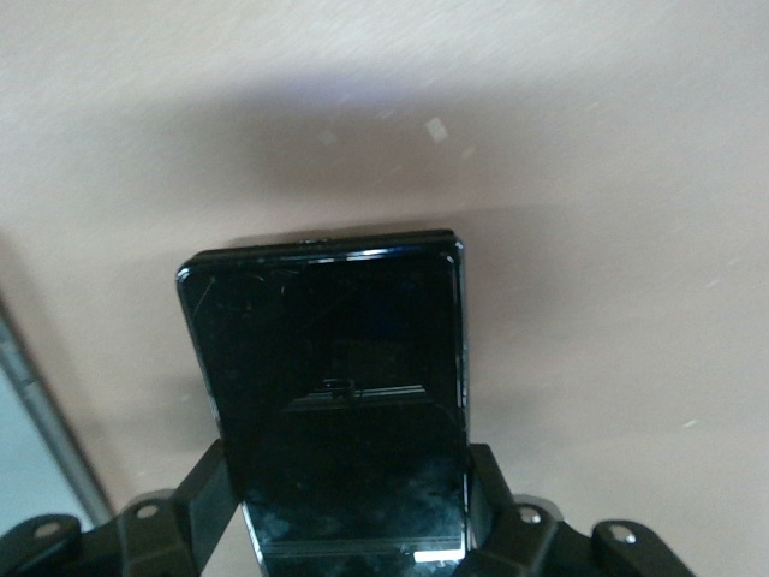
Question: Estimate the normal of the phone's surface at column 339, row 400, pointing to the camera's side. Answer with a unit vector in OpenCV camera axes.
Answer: x=-0.01, y=0.34, z=-0.94

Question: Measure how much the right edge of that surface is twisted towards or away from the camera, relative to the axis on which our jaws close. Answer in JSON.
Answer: {"direction": "towards", "degrees": 1}

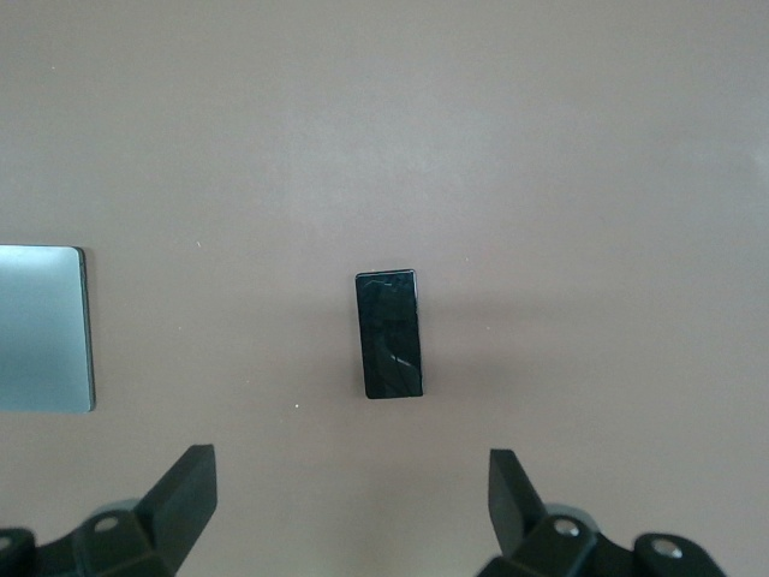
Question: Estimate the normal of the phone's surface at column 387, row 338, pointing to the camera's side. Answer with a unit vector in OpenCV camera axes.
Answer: x=-0.06, y=0.11, z=-0.99

